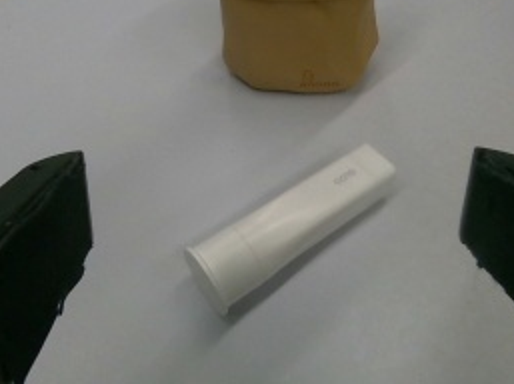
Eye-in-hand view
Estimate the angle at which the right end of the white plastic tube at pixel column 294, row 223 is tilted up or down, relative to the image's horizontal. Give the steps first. Ends: right column 391, row 161; left column 199, row 283
Result: 32° up.
